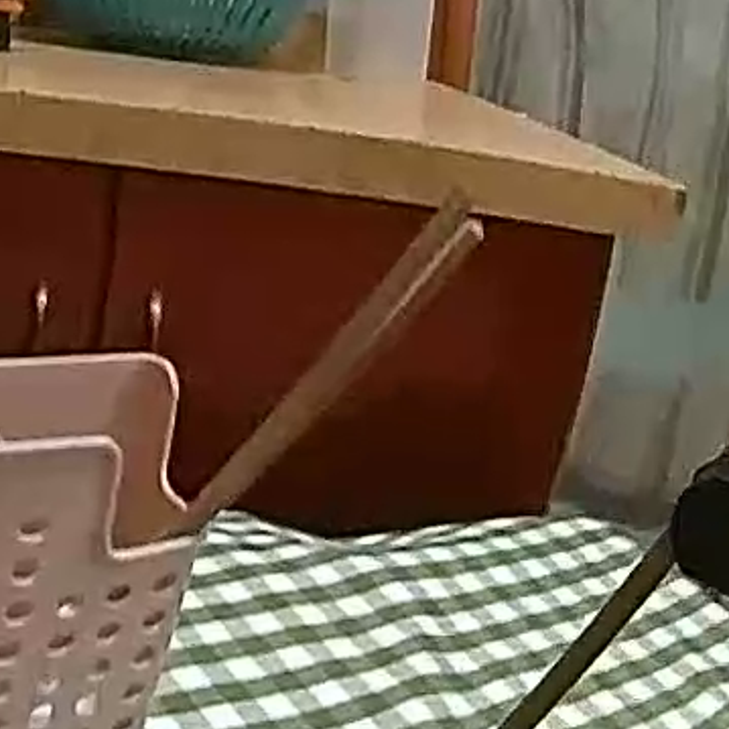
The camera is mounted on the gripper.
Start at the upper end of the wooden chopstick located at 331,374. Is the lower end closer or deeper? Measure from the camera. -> Deeper.
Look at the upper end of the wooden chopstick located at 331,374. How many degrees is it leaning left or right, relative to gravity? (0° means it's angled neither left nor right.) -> Right by 31 degrees.
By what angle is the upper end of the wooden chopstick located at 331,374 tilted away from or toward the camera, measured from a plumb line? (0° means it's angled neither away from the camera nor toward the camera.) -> Away by 1 degree.
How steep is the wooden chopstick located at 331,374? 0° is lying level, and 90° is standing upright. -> 59 degrees.
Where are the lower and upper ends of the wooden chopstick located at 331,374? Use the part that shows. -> 178,533 and 473,207
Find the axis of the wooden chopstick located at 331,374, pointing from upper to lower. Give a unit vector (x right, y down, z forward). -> [-0.69, 0.70, 0.20]
